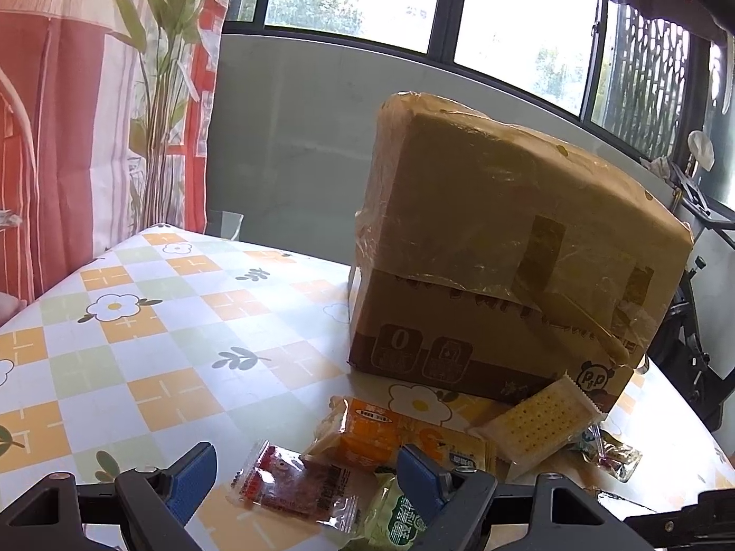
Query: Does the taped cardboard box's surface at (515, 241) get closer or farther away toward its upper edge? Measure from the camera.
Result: closer
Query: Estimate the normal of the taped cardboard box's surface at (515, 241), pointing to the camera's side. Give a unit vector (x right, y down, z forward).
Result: [0.00, 0.38, -0.92]
